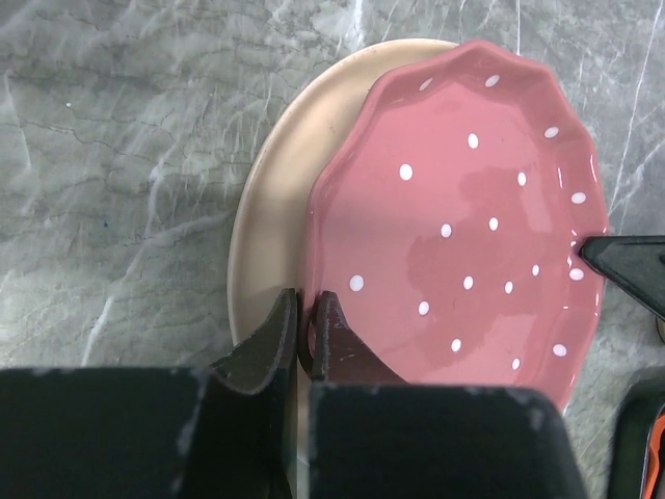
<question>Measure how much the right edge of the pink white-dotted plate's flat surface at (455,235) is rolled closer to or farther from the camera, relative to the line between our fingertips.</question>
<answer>farther from the camera by 30°</answer>
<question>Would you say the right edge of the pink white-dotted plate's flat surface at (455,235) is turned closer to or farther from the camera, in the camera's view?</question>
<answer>farther from the camera</answer>
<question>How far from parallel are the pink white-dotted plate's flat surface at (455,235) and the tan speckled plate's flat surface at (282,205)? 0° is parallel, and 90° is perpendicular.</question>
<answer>4°</answer>
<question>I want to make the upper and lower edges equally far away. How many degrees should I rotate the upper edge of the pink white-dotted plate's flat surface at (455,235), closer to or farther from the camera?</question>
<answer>turn it farther from the camera by 6°</answer>
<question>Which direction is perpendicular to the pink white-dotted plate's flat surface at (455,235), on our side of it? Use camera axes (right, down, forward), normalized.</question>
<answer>(0.49, 0.09, -0.86)</answer>
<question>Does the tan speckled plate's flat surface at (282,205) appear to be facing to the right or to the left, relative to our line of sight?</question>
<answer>to the right</answer>
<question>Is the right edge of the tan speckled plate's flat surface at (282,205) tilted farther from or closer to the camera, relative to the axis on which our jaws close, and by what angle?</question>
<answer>farther from the camera by 27°</answer>
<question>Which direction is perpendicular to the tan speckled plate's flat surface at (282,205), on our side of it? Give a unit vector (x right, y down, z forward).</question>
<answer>(0.45, 0.06, -0.89)</answer>
